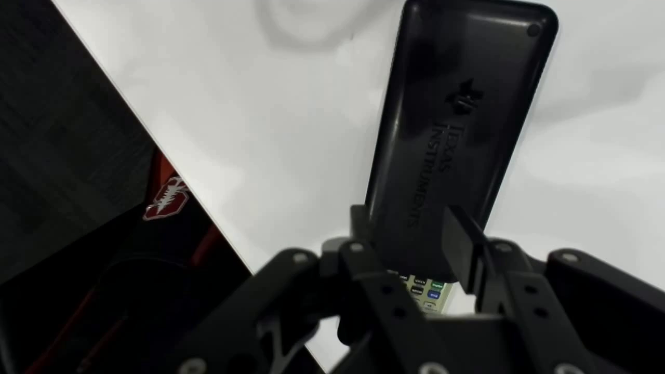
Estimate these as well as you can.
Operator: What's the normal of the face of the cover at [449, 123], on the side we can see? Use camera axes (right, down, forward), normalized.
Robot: [-0.19, 0.48, -0.86]
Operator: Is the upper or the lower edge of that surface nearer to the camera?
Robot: upper
